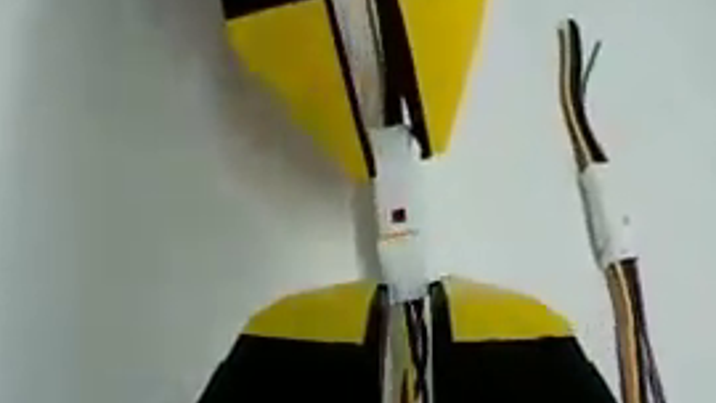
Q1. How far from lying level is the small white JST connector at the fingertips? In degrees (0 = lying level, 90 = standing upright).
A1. 26°

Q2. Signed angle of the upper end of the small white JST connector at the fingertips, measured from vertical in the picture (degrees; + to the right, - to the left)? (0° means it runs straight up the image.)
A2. -4

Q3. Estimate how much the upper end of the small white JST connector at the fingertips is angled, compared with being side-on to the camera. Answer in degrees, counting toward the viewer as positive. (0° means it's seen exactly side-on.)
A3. 5

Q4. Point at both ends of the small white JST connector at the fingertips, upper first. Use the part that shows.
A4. 392,128 and 404,301

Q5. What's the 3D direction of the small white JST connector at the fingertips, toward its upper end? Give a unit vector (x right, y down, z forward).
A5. (-0.06, -1.00, -0.05)

